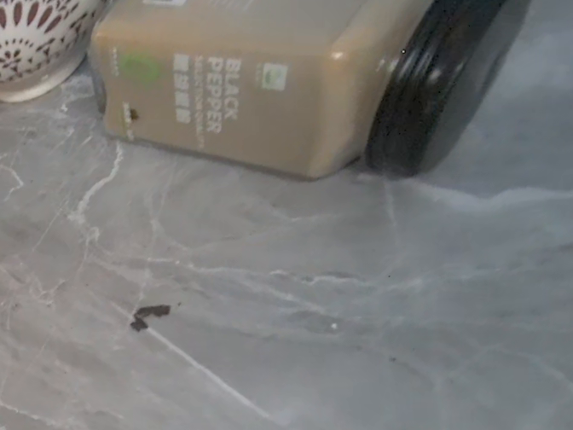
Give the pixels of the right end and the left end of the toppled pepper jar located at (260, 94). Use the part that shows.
(479, 109) and (84, 81)

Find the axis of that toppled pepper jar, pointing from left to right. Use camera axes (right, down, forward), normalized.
x=0.91, y=0.29, z=-0.29

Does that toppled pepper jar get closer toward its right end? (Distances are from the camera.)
Yes.

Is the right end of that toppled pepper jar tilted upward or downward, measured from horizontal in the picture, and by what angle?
Down by 4 degrees.

